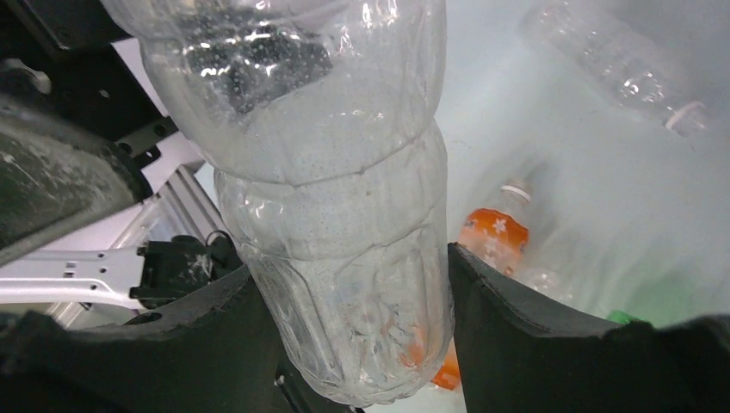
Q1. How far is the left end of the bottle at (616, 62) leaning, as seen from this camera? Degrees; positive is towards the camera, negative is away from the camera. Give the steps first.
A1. Ends: left (534, 4); right (707, 126)
Axis, right to left (right, down, forward): x=-0.26, y=-0.73, z=0.63
Result: -37

